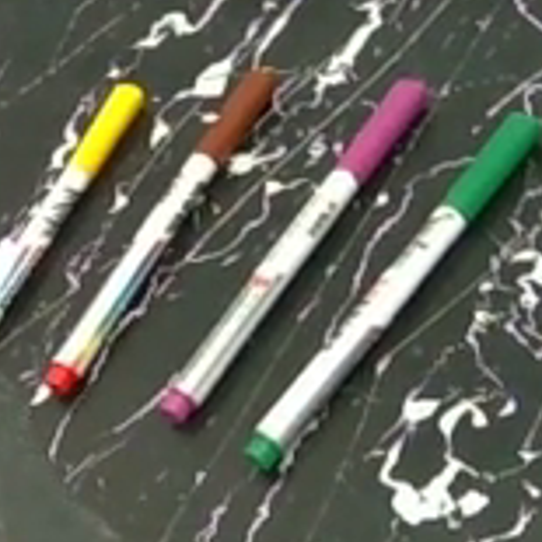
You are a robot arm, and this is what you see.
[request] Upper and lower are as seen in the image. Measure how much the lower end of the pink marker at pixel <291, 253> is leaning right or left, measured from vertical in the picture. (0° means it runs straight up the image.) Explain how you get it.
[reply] Ends: lower <168, 418>; upper <418, 81>
Result: left by 37 deg
